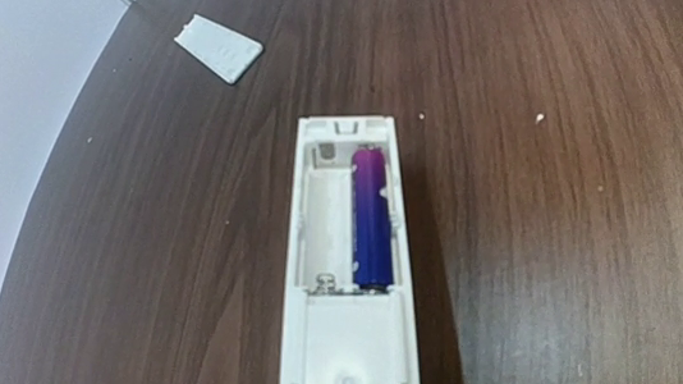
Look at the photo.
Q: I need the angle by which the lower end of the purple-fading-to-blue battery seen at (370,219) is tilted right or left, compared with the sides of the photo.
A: Right by 4 degrees.
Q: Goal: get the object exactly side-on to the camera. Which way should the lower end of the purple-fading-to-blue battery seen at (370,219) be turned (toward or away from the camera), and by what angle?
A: Turn it away from the camera by 35 degrees.
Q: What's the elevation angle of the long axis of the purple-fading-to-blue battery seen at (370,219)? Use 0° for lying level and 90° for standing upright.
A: 5 degrees.
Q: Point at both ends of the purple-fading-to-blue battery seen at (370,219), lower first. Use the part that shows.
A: (374,290) and (365,147)
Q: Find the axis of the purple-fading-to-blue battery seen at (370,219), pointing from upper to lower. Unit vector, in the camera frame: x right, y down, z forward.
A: [0.01, 0.79, -0.61]
